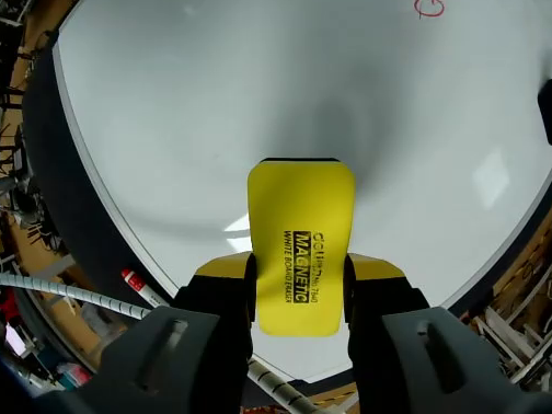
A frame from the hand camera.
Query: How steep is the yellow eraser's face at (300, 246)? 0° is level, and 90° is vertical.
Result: 2 degrees
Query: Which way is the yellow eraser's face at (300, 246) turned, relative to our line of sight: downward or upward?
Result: Downward
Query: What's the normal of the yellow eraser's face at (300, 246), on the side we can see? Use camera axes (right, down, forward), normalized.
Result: [-0.13, 0.30, -0.94]
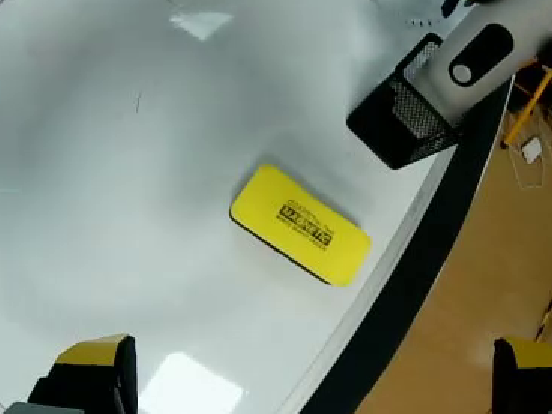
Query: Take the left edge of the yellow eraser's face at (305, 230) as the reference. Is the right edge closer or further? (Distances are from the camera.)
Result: Further
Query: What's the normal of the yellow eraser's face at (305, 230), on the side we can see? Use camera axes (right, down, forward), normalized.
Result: [0.18, -0.14, -0.97]
